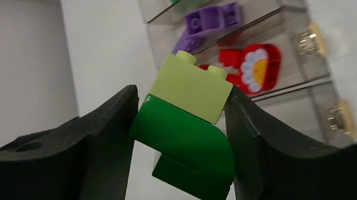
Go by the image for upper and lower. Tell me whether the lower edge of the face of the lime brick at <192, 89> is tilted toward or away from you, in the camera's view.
Toward me
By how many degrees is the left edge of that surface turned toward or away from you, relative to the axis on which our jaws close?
7° toward me
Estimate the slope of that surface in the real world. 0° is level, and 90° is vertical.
56°
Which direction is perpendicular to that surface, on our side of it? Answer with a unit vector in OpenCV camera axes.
x=0.07, y=-0.26, z=-0.96
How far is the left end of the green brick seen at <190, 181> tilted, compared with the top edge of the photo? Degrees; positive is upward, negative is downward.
27
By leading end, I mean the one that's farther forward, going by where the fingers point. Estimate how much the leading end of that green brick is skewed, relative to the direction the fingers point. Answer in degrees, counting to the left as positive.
66
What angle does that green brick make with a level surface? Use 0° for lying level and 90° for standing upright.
30°
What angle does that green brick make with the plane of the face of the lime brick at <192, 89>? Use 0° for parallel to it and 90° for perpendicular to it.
5°
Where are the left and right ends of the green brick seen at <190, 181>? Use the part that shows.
<156, 164> and <225, 198>
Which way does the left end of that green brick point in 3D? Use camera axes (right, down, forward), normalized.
x=-0.90, y=-0.41, z=0.15
